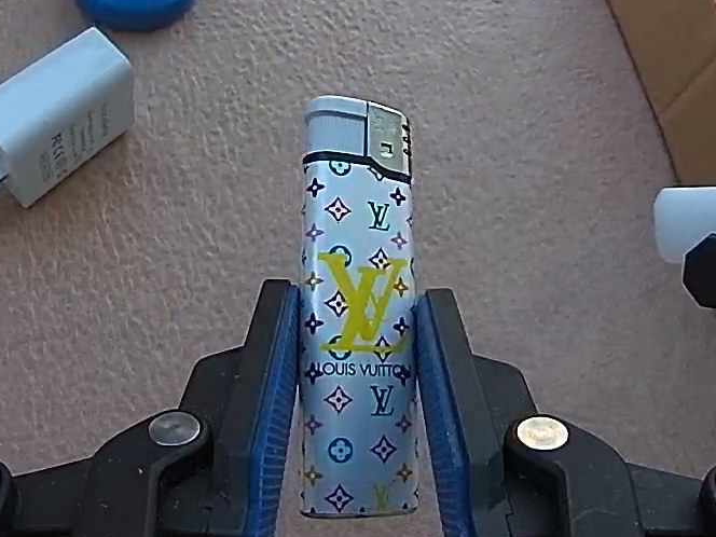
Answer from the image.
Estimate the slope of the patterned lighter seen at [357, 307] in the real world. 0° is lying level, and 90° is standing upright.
6°

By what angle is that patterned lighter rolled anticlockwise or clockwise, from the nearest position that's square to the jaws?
1° clockwise

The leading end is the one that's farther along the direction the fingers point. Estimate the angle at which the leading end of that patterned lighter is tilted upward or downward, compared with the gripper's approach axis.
47° upward

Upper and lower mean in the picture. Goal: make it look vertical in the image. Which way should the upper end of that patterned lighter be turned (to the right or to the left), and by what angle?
0°

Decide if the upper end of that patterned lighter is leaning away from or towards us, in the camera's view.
Away from us

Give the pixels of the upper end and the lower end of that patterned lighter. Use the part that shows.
[359, 96] and [355, 517]

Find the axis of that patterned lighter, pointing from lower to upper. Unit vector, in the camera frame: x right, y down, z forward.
[0.01, -0.97, 0.26]

